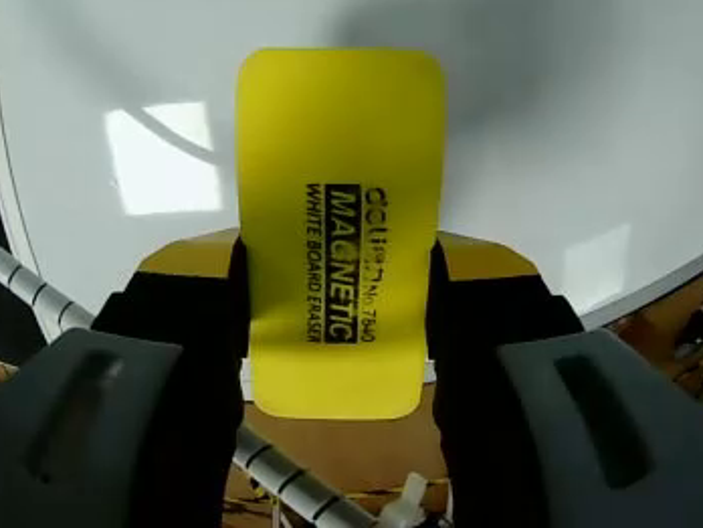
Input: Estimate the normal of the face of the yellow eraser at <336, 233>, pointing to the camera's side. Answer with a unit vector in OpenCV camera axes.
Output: [0.04, 0.41, -0.91]
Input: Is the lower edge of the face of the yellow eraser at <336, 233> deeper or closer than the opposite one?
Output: Deeper.
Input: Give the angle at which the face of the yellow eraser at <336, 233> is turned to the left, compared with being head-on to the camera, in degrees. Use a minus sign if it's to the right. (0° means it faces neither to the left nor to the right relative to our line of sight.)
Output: 0
